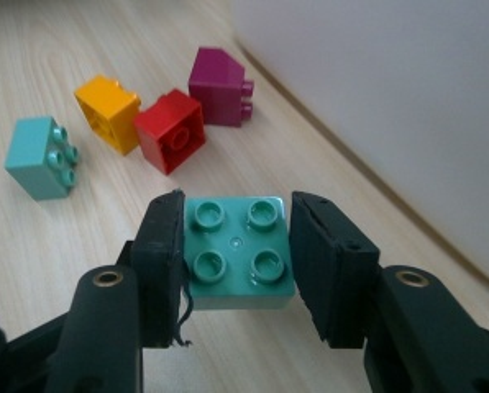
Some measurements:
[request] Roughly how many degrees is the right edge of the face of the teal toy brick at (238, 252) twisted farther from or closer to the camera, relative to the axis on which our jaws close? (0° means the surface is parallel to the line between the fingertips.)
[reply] 0 deg.
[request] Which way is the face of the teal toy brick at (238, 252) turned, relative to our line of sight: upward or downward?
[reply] Upward.
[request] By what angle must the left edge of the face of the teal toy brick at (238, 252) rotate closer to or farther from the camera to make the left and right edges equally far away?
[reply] Turn it 6 deg farther from the camera.
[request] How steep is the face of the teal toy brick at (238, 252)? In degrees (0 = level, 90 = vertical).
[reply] 5 deg.
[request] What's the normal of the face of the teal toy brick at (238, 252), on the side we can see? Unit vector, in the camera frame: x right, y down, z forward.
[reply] [0.11, -0.50, -0.86]
